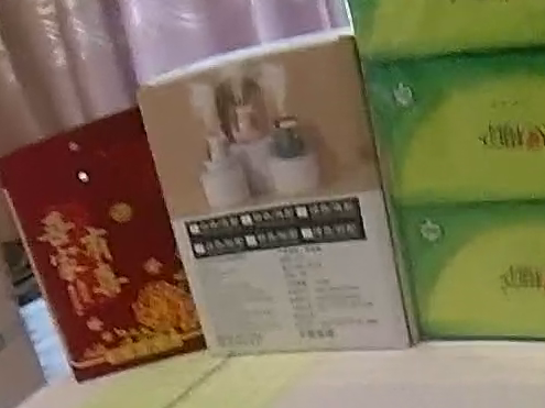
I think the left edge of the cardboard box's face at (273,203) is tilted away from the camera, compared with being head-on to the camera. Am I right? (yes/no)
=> Yes
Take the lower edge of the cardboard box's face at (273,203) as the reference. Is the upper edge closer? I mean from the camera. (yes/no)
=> Yes
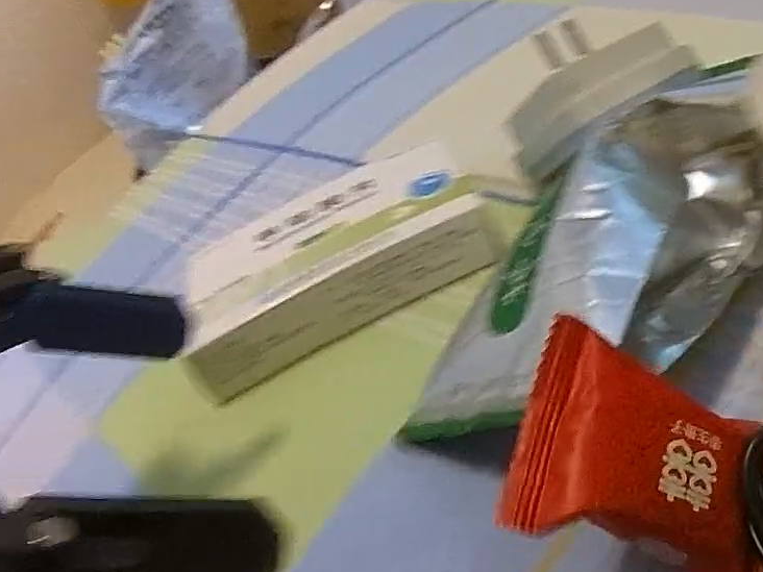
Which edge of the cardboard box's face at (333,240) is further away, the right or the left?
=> Left
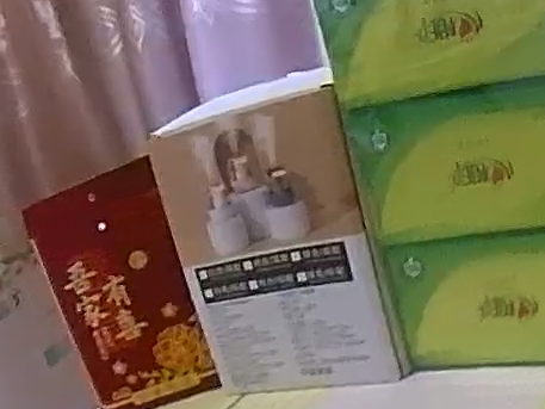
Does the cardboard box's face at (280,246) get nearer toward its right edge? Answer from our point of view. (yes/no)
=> Yes
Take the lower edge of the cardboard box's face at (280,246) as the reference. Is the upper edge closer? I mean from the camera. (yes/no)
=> Yes
